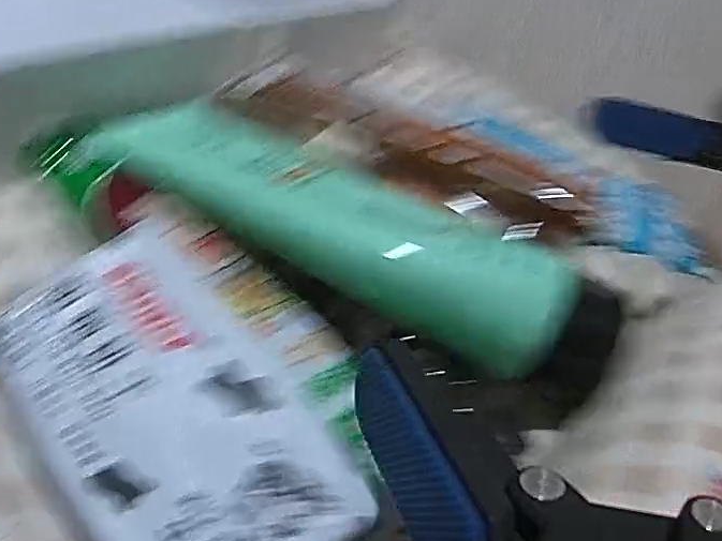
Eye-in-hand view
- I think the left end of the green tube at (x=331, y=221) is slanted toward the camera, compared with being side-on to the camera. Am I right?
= no
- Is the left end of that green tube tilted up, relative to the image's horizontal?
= yes
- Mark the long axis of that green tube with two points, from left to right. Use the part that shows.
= (x=97, y=104) and (x=559, y=341)
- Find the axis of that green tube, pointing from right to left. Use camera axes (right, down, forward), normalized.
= (-0.88, -0.46, 0.13)
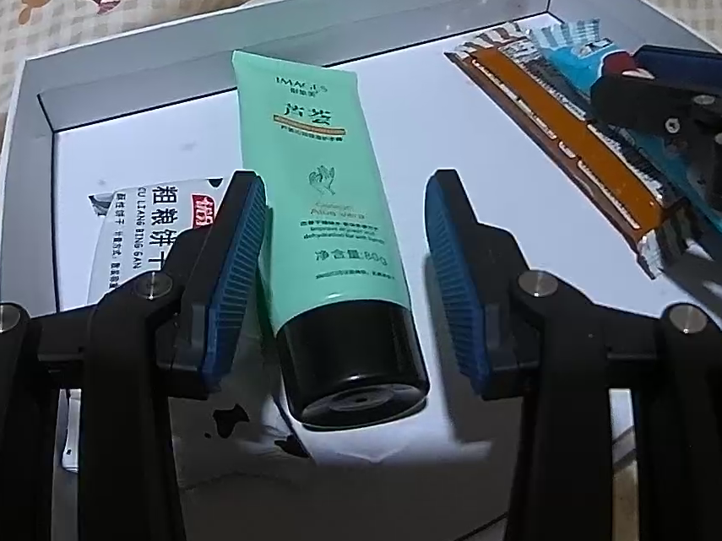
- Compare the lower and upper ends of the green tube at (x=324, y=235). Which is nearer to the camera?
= lower
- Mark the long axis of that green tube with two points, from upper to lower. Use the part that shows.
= (x=291, y=42) and (x=362, y=425)
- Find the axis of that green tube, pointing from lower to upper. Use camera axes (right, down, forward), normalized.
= (-0.18, -0.77, 0.61)
